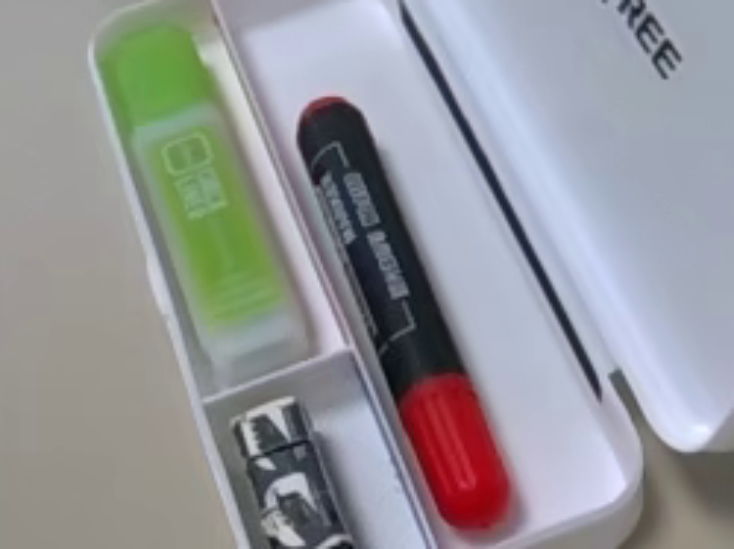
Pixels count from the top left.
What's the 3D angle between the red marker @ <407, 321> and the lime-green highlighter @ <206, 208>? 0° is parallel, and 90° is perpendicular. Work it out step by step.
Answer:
Ends: upper <324, 98>; lower <483, 529>
Axis, lower to upper (right, down, forward): (-0.27, -0.74, 0.61)
Other ends: upper <142, 28>; lower <263, 373>
Other axis, lower to upper: (-0.30, -0.71, 0.64)
Result: 3°.
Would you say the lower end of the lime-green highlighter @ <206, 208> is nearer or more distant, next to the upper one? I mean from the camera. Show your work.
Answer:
Ends: lower <263, 373>; upper <142, 28>
Axis, upper to lower (right, down, forward): (0.30, 0.71, -0.64)
Result: Nearer.
